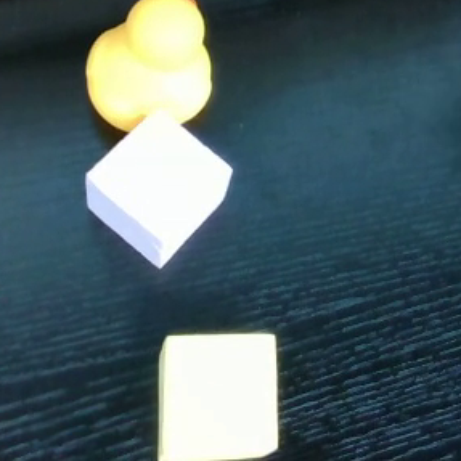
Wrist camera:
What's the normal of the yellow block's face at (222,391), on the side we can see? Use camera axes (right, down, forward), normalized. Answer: [0.08, -0.27, -0.96]
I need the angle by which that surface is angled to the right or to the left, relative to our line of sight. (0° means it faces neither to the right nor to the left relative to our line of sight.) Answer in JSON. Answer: {"direction": "right", "degrees": 4}
